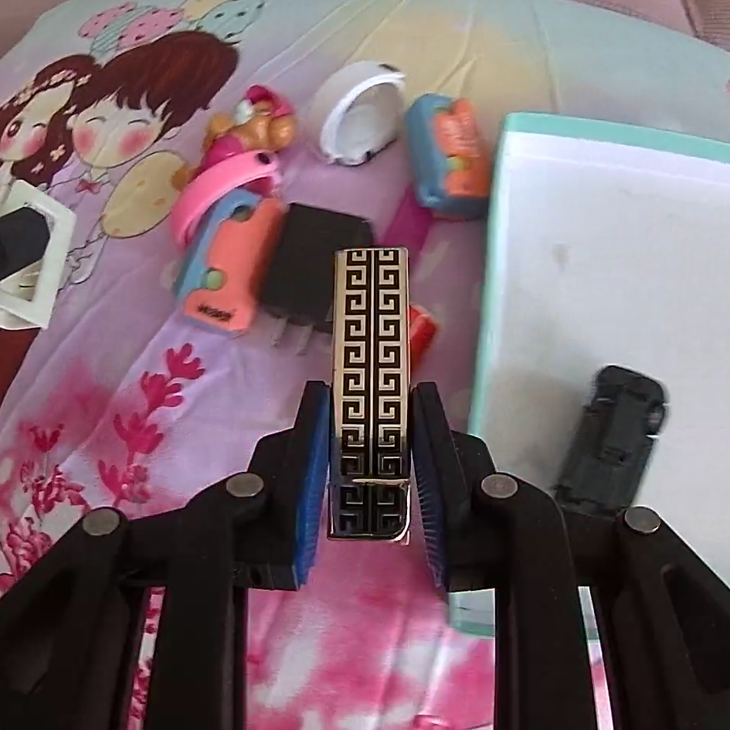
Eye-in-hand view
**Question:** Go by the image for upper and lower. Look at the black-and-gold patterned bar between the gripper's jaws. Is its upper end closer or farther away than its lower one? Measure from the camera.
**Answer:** farther away

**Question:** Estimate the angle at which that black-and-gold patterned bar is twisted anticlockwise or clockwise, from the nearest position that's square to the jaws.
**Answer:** 1 deg clockwise

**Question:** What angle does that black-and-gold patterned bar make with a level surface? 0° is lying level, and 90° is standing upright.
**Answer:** 4 deg

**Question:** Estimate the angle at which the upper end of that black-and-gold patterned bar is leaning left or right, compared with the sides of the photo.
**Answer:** 1 deg right

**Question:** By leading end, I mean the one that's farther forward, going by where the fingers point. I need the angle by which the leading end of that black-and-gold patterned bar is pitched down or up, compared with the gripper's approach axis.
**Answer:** 53 deg up

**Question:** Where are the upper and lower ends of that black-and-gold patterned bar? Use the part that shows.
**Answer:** (373, 245) and (368, 541)

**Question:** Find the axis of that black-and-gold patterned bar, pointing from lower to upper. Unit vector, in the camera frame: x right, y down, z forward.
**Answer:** (0.02, -0.98, 0.19)

